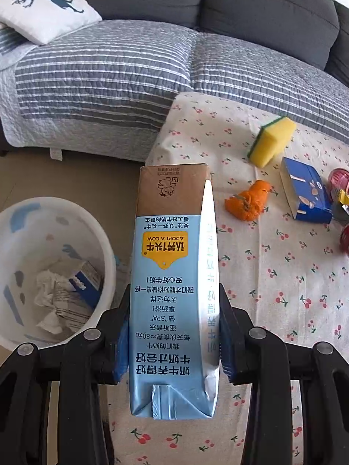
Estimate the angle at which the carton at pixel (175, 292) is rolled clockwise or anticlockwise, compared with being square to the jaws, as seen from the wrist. 2° clockwise.
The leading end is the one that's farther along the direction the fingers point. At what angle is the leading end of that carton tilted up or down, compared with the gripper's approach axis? 52° up.
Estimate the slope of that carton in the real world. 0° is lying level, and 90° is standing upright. 5°.
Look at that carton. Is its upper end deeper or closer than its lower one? Deeper.
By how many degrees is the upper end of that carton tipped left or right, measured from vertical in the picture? 2° right.
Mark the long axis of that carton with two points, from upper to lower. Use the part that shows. (179, 163) and (171, 419)
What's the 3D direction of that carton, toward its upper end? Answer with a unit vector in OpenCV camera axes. (0.03, -0.92, 0.38)
